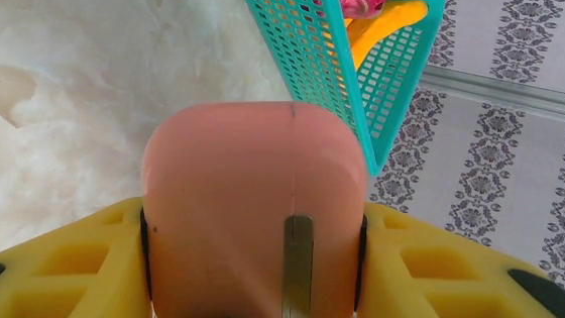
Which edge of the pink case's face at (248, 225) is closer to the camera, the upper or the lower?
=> upper
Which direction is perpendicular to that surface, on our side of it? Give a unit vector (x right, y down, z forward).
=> [0.09, 0.38, -0.92]
